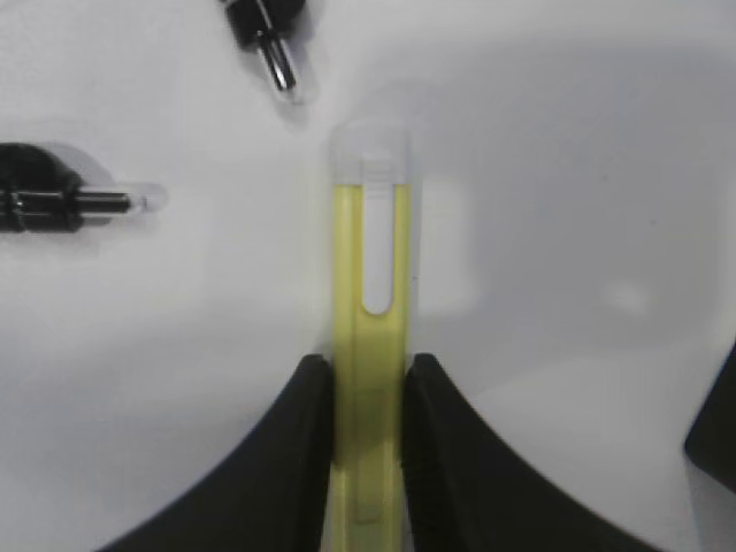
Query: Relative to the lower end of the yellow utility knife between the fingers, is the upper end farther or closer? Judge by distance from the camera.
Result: Closer.
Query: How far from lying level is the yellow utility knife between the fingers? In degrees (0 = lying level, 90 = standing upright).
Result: 3 degrees.
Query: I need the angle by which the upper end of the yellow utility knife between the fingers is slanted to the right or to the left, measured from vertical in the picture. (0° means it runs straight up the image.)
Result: 1 degree right.
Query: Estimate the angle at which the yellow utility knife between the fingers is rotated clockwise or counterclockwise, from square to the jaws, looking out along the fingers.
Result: 1 degree CW.
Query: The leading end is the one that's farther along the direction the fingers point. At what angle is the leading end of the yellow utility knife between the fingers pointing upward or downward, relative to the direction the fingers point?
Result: 71 degrees up.
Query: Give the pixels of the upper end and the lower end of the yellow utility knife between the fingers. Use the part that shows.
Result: 375,121 and 367,551
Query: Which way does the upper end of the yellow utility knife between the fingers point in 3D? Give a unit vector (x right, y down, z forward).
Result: (0.02, -0.99, -0.14)
